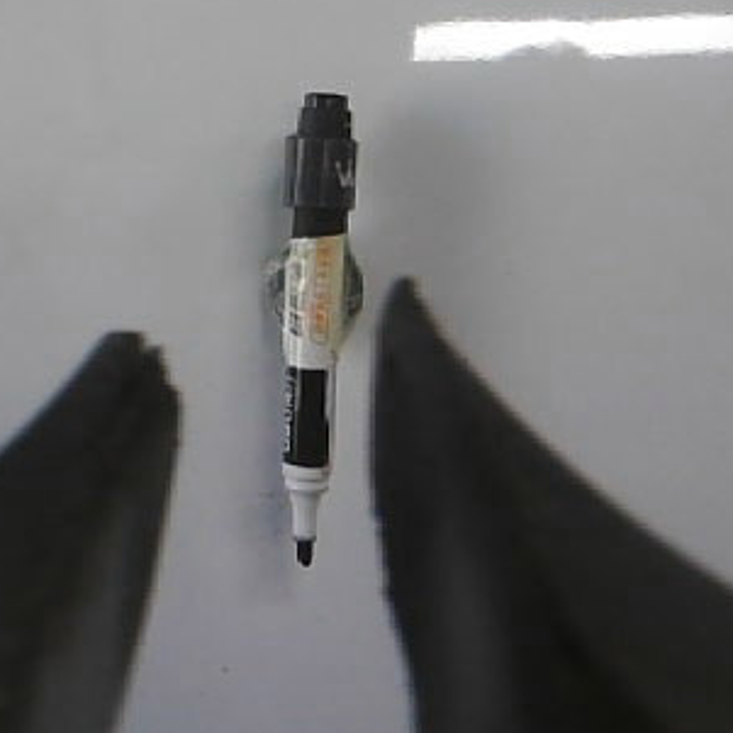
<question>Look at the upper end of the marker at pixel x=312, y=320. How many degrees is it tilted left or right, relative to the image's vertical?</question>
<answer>3 deg right</answer>
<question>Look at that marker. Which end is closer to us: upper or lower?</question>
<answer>Upper</answer>
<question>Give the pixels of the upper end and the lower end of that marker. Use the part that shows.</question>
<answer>x=323, y=93 and x=301, y=563</answer>
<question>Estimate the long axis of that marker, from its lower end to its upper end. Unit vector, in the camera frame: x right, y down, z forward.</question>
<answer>x=0.06, y=-0.98, z=-0.21</answer>
